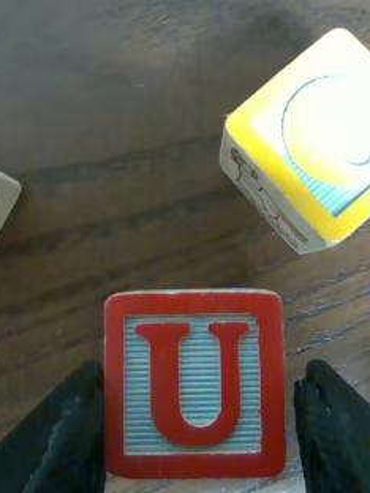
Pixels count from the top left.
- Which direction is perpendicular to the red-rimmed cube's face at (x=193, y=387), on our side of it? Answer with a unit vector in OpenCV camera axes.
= (0.00, -0.13, -0.99)
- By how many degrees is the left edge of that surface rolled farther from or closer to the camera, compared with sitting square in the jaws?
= closer by 1°
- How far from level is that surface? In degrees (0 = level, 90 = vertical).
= 4°
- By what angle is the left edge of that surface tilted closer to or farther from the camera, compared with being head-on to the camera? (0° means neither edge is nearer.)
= closer by 1°
